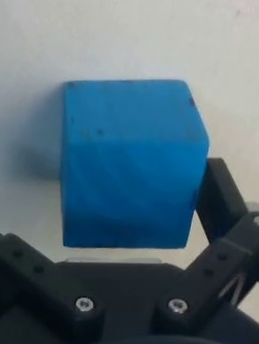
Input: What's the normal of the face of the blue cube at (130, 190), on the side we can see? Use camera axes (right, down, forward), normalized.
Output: x=0.08, y=0.53, z=-0.85
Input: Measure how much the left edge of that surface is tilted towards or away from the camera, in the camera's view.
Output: 5° towards
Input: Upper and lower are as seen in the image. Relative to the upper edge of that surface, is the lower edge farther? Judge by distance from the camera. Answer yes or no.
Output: yes
